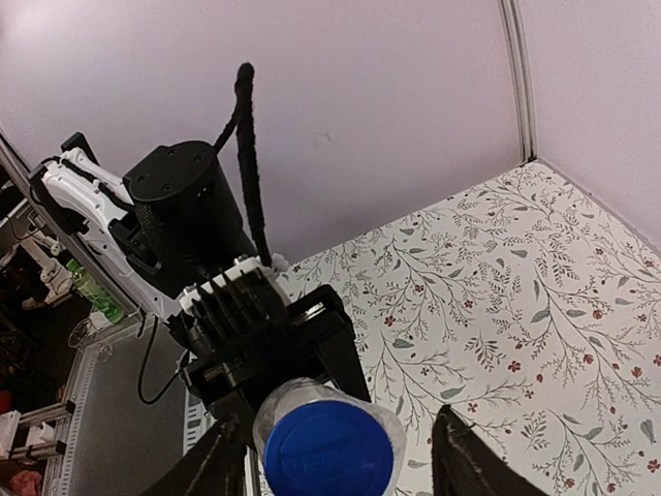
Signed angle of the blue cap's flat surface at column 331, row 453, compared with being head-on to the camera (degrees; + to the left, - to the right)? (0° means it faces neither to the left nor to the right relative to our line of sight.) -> 3
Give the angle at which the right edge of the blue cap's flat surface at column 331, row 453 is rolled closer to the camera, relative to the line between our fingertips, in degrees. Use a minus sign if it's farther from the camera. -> 2
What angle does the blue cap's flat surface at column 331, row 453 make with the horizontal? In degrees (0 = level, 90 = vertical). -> 34 deg
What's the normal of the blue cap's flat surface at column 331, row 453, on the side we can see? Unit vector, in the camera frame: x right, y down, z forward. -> [-0.06, -0.32, -0.94]
